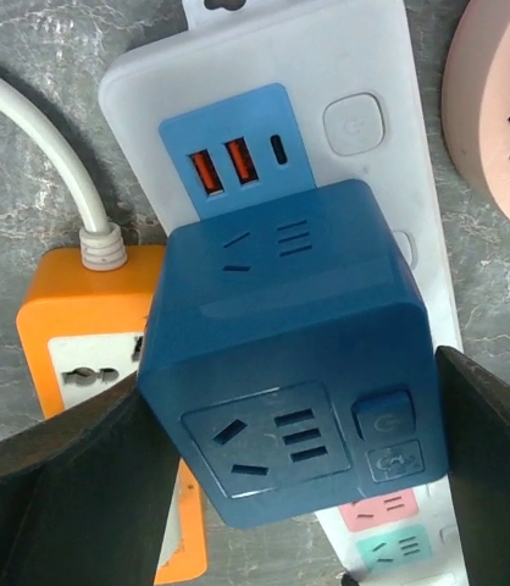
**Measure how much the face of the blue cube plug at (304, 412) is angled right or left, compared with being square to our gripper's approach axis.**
5° right

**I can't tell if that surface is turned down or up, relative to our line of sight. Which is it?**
Down

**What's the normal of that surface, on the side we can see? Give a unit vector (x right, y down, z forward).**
[0.00, 0.51, -0.86]

